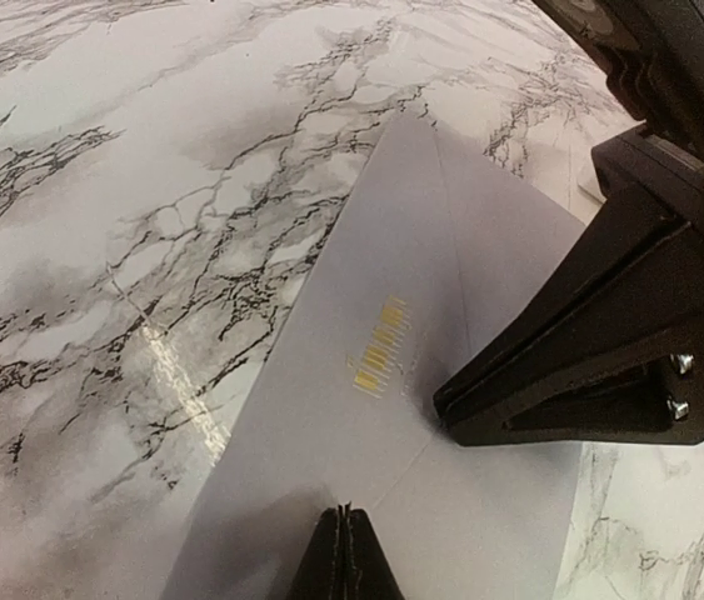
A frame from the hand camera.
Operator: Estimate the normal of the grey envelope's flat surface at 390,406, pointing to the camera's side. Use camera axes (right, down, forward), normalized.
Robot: [0.28, -0.45, -0.85]
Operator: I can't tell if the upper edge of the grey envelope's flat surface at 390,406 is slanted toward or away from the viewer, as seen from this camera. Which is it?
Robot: away from the viewer
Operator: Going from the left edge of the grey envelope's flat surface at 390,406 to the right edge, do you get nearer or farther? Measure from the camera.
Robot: farther
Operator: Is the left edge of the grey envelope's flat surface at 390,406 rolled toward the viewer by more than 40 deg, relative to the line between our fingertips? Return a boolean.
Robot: false
